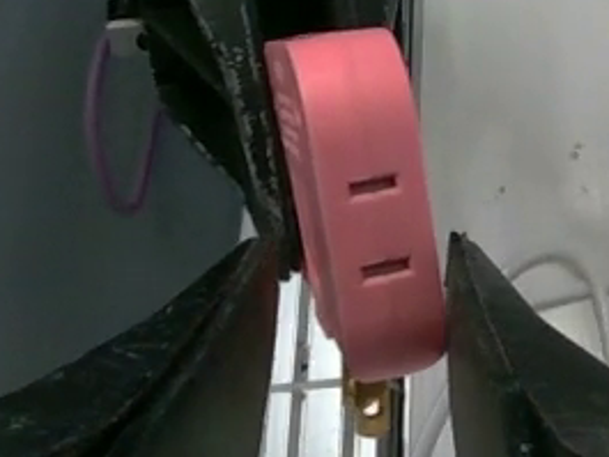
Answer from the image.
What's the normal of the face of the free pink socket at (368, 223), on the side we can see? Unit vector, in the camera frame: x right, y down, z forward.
(0.10, 0.25, -0.96)
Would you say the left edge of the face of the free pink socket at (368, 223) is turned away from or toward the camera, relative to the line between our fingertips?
Toward the camera.
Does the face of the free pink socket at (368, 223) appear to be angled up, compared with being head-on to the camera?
No.
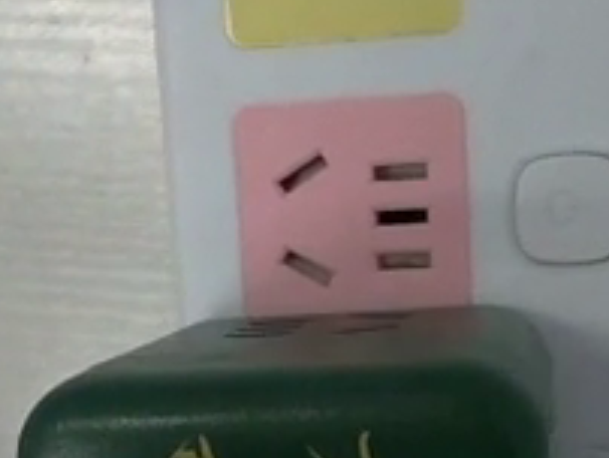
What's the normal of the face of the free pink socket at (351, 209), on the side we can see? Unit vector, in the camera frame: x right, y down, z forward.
(-0.26, 0.06, -0.96)
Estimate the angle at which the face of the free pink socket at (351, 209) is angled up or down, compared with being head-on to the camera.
2 degrees down.
